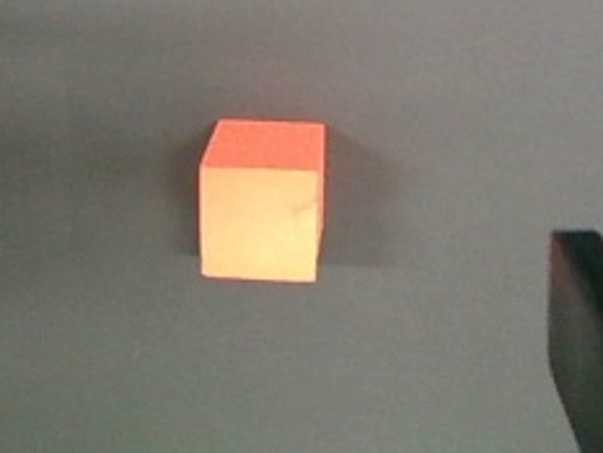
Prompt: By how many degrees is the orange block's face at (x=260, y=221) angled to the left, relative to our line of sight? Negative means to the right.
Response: 6

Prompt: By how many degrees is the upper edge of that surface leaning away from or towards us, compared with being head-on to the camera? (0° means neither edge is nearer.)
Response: towards by 27°

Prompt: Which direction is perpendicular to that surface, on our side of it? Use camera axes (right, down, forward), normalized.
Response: (-0.06, 0.46, -0.89)

